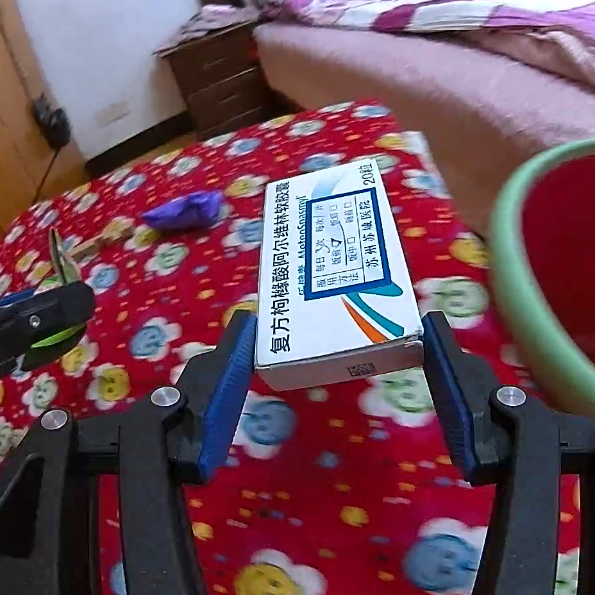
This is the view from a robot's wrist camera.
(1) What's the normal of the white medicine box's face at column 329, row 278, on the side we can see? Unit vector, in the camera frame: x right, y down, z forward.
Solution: x=-0.29, y=-0.56, z=-0.77
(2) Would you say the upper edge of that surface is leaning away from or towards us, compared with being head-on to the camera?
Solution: away from us
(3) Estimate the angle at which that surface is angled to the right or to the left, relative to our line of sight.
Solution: to the left by 17°
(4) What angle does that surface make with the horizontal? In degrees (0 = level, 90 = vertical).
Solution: 4°
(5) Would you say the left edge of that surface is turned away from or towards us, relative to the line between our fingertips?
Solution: away from us
